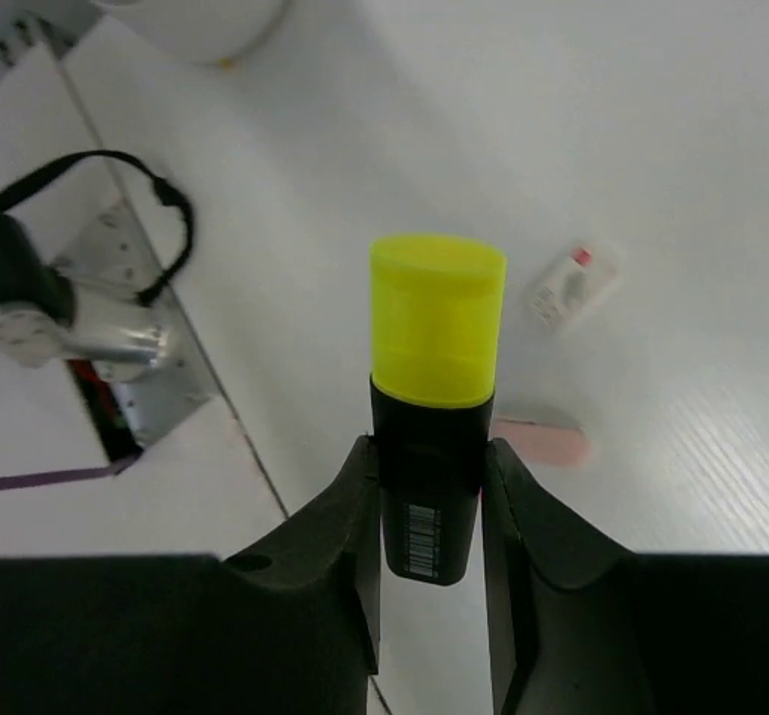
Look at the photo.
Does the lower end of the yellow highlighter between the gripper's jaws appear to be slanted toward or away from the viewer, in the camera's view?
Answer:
away from the viewer
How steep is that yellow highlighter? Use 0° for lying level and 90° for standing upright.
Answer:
32°
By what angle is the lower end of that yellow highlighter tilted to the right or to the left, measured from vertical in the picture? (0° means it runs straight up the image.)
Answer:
2° to the left
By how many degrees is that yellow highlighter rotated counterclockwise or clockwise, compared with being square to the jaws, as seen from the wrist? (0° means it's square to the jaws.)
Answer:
3° clockwise
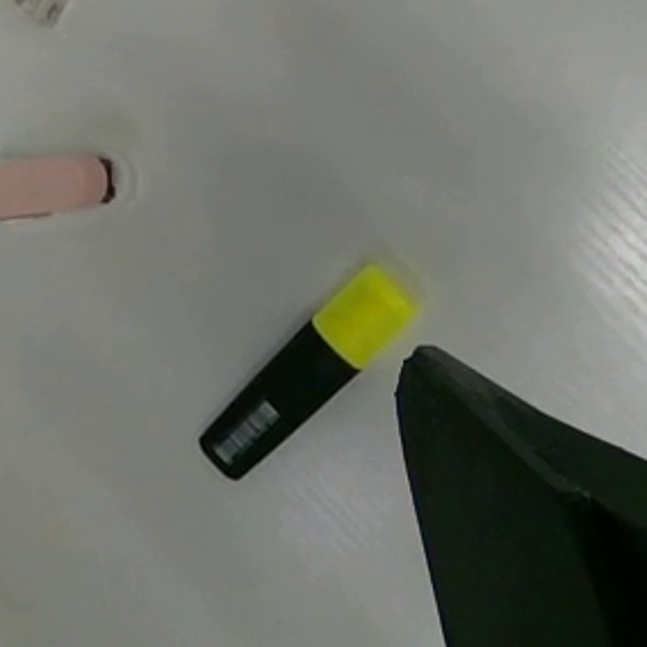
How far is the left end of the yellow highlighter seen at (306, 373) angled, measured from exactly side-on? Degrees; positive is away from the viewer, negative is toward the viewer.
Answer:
20
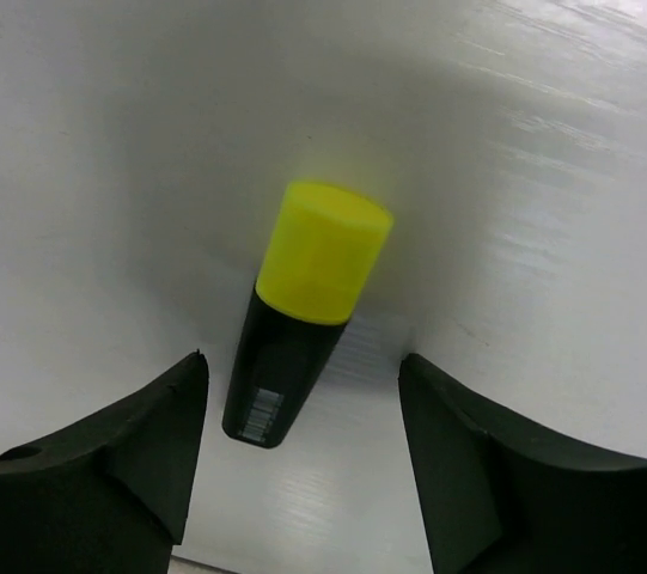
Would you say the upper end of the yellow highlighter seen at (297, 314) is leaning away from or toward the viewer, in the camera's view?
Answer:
toward the viewer
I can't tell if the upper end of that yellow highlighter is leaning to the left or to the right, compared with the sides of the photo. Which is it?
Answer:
to the right
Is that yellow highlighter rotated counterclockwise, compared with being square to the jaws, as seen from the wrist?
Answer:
no
